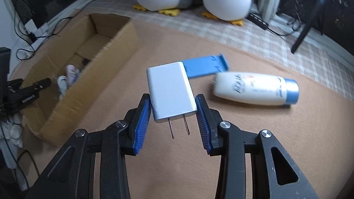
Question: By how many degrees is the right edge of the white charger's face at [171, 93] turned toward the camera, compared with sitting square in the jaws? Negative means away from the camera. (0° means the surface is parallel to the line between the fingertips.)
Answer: 3

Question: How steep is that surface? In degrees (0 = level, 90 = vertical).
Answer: 14 degrees

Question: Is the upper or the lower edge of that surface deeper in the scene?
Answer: the upper edge

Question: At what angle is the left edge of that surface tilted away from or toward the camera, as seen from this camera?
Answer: 4 degrees away from the camera

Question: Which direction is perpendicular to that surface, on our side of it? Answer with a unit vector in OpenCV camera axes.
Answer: x=-0.03, y=-0.20, z=-0.98

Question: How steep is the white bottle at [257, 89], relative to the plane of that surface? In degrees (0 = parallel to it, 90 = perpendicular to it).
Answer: 7 degrees

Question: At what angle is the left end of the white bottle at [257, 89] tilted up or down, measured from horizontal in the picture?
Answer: 6 degrees up

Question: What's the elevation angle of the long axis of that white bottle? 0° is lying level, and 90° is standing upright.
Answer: 2 degrees

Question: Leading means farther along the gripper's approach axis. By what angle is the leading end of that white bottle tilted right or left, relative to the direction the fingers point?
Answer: 73 degrees left

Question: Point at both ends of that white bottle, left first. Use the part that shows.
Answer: [214, 84] and [299, 93]

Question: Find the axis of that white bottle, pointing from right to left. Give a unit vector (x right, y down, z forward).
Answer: x=-0.96, y=-0.19, z=0.20

